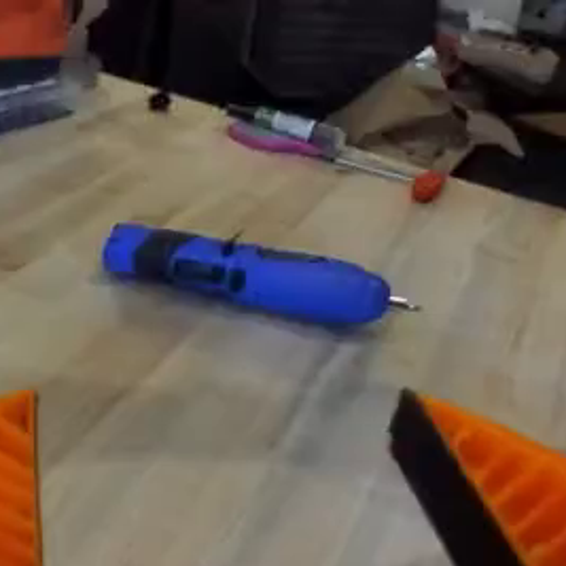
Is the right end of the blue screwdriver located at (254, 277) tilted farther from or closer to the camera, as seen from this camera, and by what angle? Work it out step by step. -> Ends: right (417, 311); left (105, 245)
Axis, left to right (right, down, forward): x=0.97, y=0.23, z=0.04
Result: 1° farther from the camera.
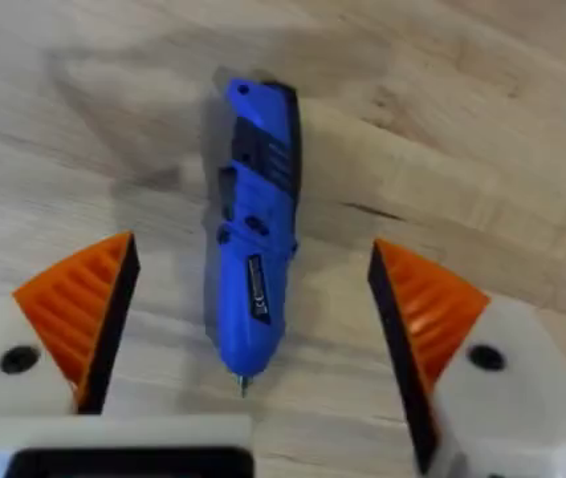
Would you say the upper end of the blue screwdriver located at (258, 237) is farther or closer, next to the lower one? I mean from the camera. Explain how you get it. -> Ends: upper (273, 81); lower (242, 395)
Axis, lower to upper (right, down, forward): x=0.11, y=-0.97, z=-0.21
Result: Closer.
